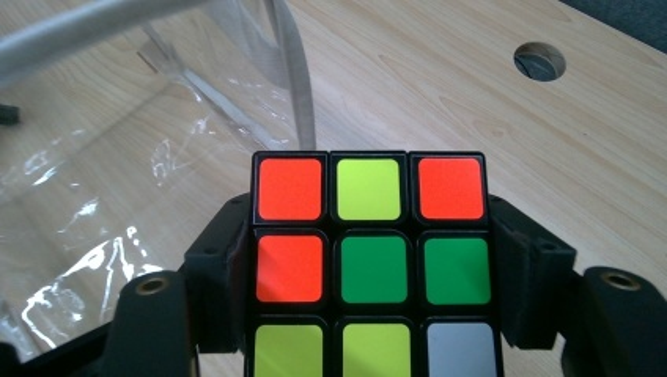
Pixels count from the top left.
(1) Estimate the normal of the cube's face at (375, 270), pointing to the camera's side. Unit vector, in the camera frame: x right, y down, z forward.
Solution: [0.00, -0.25, -0.97]
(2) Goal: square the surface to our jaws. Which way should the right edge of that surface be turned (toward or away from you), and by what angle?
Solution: Turn it away from me by 1 deg.
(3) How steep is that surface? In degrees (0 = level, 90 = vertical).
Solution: 7 deg.
